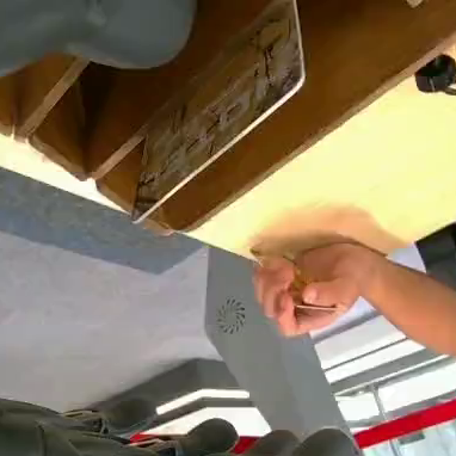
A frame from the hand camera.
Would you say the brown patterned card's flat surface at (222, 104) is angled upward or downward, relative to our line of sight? up
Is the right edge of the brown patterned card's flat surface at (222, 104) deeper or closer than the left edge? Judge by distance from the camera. closer
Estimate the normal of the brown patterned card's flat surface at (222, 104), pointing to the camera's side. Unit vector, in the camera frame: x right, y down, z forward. x=-0.69, y=-0.52, z=-0.50
